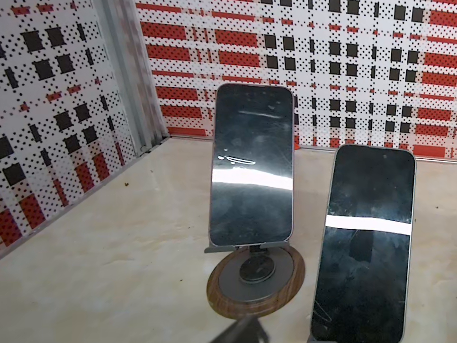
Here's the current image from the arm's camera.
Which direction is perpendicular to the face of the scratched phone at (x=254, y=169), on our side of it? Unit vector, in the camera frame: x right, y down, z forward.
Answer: (-0.22, -0.13, -0.97)
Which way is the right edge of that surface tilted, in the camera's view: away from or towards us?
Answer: Towards us
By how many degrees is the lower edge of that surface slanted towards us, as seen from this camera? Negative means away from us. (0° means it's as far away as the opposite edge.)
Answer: 8
